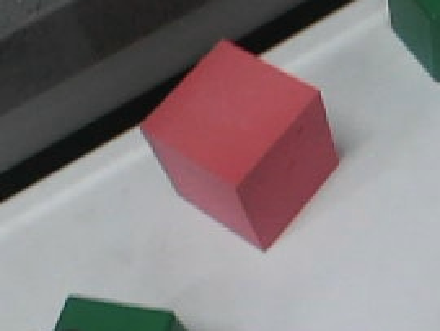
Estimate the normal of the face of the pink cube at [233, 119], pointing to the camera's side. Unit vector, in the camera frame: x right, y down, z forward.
x=-0.28, y=-0.49, z=-0.83
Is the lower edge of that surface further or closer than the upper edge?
Closer.
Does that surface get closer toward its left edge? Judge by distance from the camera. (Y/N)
N
